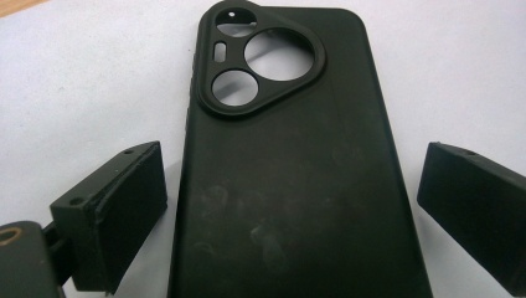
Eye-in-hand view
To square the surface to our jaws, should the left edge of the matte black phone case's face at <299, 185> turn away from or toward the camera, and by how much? Turn it away from the camera by 3°
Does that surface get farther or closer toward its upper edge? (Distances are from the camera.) Farther
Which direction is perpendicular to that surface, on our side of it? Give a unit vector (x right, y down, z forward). (0.05, -0.40, -0.91)
